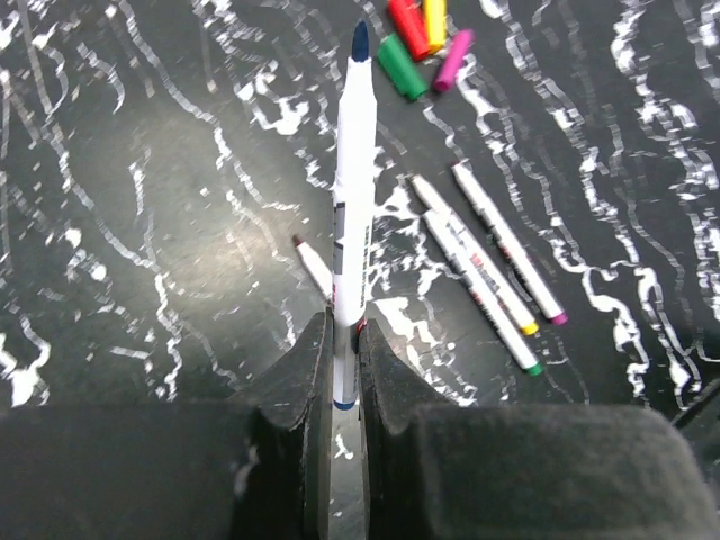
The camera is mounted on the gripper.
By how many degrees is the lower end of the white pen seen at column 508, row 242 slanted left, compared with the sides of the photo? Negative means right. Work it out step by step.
Ends: lower column 562, row 324; upper column 456, row 164
Result: -33
